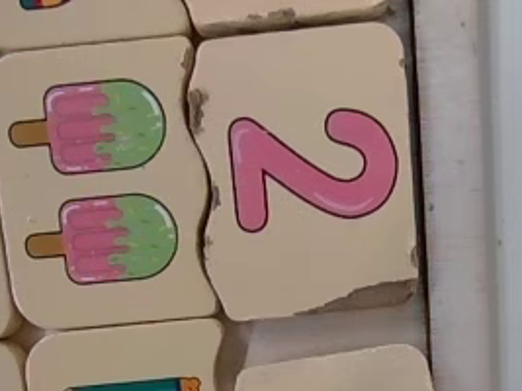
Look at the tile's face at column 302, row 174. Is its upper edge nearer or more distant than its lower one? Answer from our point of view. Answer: more distant
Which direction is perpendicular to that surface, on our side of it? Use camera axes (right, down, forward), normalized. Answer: [-0.05, -0.12, -0.99]
